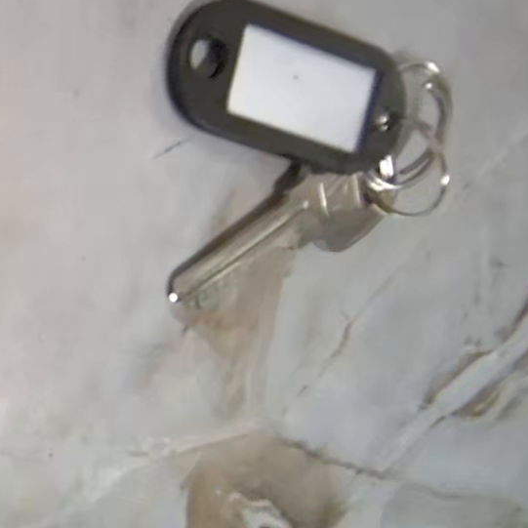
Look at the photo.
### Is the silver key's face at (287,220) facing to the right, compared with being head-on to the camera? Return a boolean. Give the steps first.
Normal (right, down, forward): [0.77, 0.20, -0.61]
Result: true

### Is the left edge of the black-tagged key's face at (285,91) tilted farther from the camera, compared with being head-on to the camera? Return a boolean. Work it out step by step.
Normal (right, down, forward): [0.73, 0.02, -0.68]
Result: false

